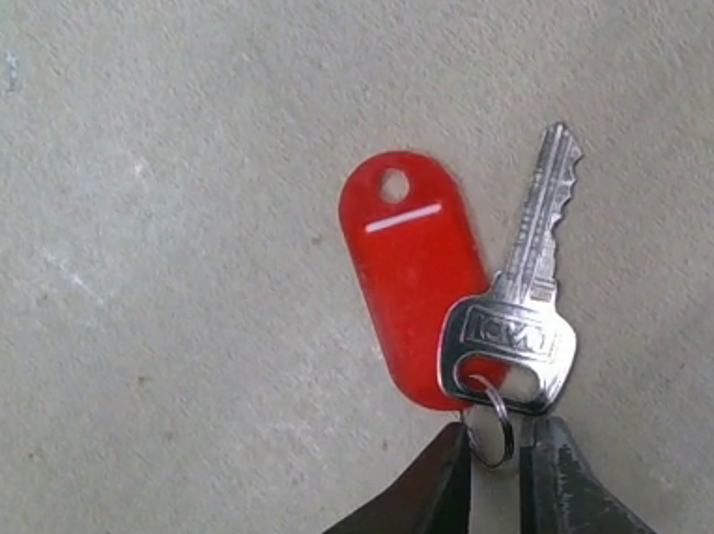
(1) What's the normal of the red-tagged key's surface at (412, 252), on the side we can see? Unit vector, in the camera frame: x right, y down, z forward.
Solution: (-0.20, 0.06, -0.98)
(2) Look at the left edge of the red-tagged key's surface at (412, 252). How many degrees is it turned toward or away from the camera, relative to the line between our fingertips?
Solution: toward the camera by 1 deg
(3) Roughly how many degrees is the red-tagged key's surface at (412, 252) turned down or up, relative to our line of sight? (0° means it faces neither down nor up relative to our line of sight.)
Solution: down by 3 deg
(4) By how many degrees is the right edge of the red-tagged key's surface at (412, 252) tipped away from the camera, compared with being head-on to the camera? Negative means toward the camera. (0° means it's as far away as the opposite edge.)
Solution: -8
